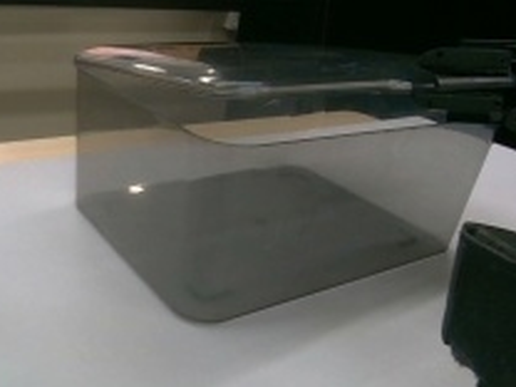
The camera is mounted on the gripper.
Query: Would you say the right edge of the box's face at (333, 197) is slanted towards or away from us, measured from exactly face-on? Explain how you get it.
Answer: Normal (right, down, forward): x=0.61, y=0.41, z=-0.67
Result: away from us
